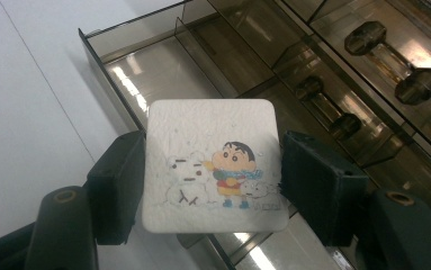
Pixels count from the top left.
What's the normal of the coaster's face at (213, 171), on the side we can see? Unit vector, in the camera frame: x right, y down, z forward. x=0.08, y=-0.35, z=-0.93
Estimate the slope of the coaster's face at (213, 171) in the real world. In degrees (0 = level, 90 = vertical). 10 degrees
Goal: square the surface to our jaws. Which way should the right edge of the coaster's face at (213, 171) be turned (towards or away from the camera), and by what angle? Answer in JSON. {"turn": "away", "degrees": 1}
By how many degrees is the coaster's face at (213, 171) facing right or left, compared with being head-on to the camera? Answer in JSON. {"direction": "right", "degrees": 4}
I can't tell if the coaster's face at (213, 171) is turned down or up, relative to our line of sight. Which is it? up
